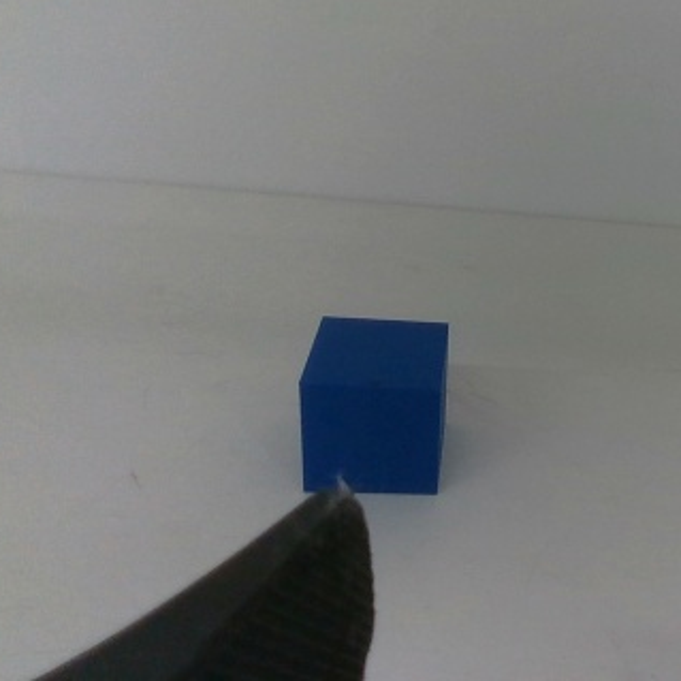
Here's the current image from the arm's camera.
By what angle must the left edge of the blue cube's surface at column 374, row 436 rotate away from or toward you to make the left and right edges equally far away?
turn it 8° toward me
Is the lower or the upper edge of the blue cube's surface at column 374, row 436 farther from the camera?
lower
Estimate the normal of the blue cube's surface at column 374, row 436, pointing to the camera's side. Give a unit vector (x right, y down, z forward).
(-0.15, 0.50, -0.85)
